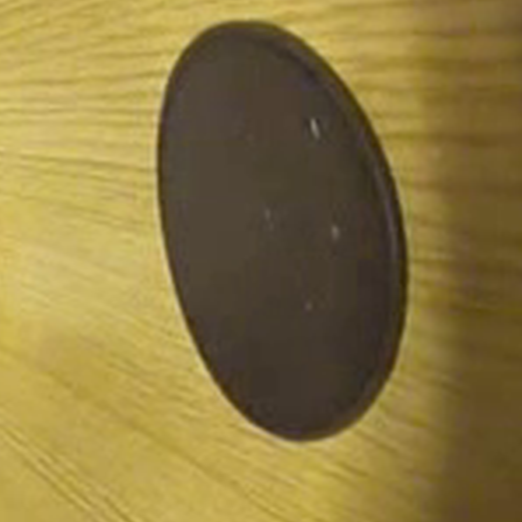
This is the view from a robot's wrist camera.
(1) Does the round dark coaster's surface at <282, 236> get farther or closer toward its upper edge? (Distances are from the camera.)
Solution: Closer
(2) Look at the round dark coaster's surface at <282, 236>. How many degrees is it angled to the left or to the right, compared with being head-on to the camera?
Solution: 54 deg to the left
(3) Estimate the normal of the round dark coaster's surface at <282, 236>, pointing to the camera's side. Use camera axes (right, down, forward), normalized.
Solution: [-0.81, 0.17, -0.56]
